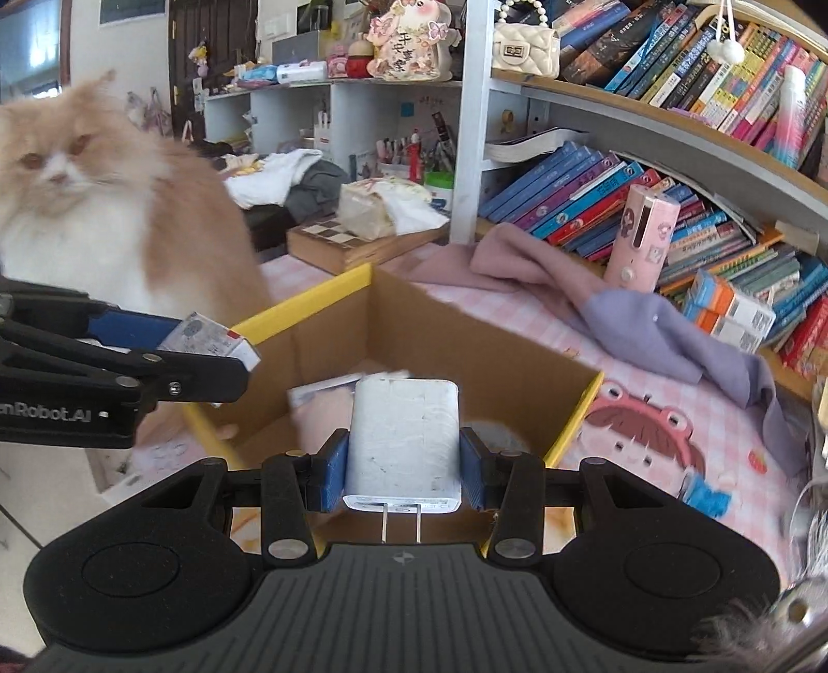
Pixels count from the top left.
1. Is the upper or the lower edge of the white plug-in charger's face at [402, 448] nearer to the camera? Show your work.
Normal (right, down, forward): x=0.05, y=-0.62, z=-0.78
Result: lower
